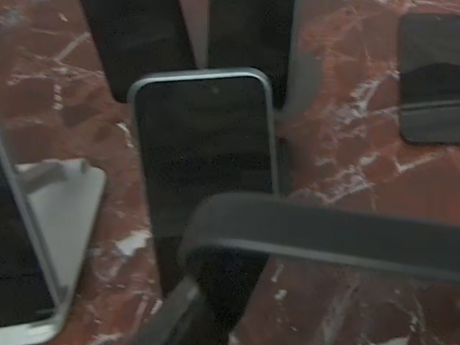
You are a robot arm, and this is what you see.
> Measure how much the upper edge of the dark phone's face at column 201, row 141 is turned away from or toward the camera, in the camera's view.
30° toward
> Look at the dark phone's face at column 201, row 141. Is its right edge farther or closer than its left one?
Closer
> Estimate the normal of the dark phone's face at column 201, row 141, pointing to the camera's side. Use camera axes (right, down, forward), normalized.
[-0.13, 0.54, -0.83]
